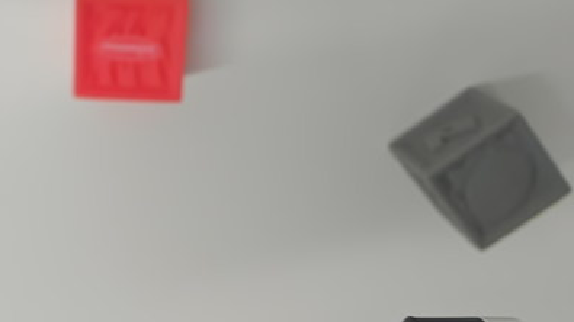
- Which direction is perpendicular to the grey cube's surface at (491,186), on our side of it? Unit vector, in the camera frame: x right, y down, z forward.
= (0.21, 0.32, -0.93)
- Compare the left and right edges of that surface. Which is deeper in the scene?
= right
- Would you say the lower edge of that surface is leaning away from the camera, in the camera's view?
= yes
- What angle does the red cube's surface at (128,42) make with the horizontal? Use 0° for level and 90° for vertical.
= 2°
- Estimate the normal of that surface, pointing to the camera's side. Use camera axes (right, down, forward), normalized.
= (0.21, 0.28, -0.94)
